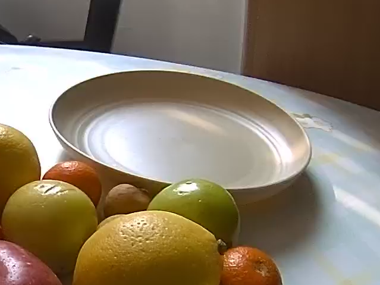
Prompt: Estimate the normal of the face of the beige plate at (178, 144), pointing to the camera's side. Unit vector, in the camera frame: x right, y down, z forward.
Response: (0.13, -0.87, -0.47)

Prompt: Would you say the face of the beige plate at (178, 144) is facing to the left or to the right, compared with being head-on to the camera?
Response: To the right.

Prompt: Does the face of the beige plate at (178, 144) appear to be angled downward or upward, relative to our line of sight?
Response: Upward.

